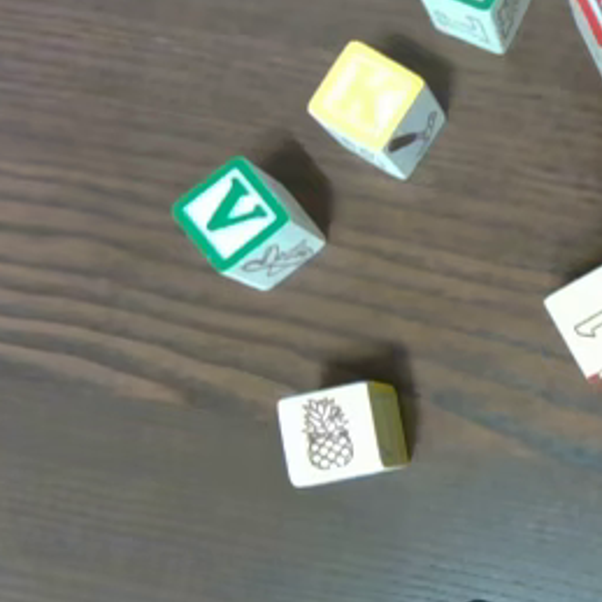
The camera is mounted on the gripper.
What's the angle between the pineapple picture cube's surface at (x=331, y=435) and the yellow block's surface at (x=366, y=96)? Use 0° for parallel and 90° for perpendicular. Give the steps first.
Normal (right, down, forward): x=-0.40, y=-0.17, z=-0.90
Other normal: x=-0.42, y=-0.14, z=-0.90
Result: 2 degrees.

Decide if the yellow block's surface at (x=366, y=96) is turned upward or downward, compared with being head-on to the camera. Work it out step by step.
Normal (right, down, forward): x=-0.42, y=-0.14, z=-0.90
Result: Upward.

